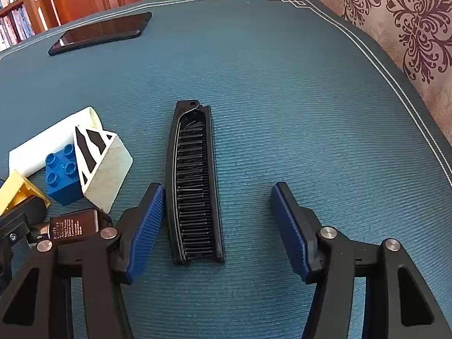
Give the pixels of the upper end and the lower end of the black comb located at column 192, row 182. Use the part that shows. column 191, row 100 and column 194, row 264
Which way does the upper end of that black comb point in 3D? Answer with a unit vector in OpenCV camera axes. (-0.09, -0.90, 0.43)
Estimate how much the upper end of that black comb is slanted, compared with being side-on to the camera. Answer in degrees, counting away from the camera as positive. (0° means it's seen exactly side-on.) 26
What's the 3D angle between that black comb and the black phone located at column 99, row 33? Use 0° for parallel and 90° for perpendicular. 88°
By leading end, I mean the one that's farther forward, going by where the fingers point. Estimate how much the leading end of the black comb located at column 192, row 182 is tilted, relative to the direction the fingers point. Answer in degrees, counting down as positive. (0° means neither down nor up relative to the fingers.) -39
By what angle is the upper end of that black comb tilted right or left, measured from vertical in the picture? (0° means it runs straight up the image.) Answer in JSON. {"direction": "left", "degrees": 1}
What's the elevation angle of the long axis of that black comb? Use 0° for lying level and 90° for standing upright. 5°
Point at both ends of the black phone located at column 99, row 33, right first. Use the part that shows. column 152, row 21 and column 47, row 49
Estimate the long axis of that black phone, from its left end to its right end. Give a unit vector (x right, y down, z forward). (0.99, -0.11, 0.04)
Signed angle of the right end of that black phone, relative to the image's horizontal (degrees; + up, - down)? 15
